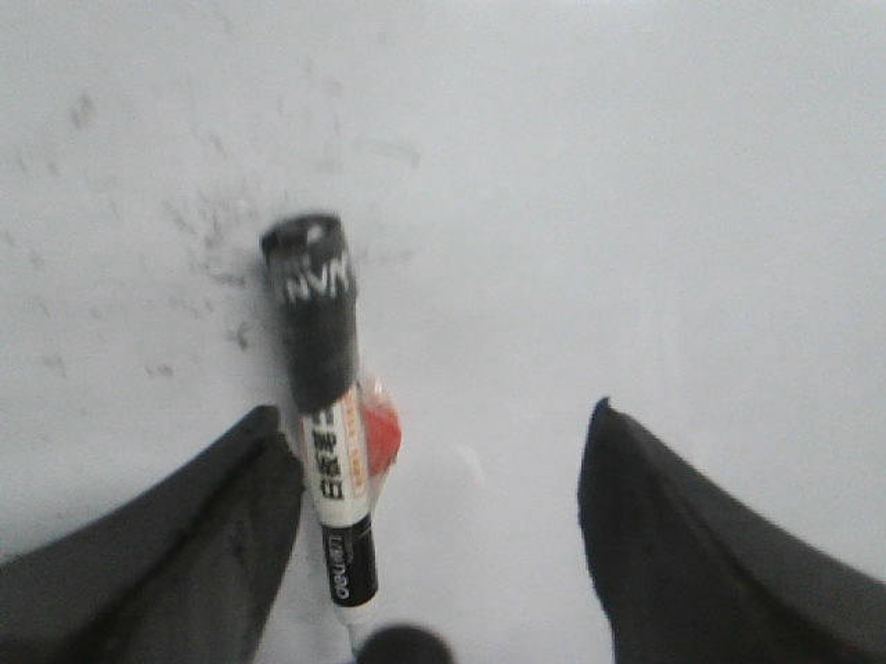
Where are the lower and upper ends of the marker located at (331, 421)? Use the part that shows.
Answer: (363, 648) and (301, 215)
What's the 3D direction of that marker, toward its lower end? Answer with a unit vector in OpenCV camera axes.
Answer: x=0.06, y=0.89, z=0.45
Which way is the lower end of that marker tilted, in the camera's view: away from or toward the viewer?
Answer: Away.
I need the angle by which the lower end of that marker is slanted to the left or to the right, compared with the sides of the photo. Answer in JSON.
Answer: {"direction": "right", "degrees": 8}
